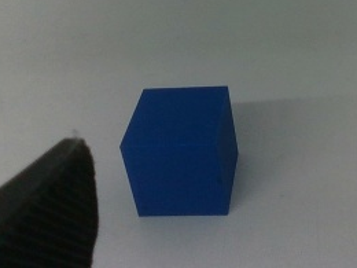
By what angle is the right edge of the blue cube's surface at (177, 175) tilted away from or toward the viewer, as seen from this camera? toward the viewer by 9 degrees
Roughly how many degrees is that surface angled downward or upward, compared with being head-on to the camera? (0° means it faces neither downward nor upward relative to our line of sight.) downward by 46 degrees
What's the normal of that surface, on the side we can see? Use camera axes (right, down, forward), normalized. (-0.12, 0.67, -0.74)
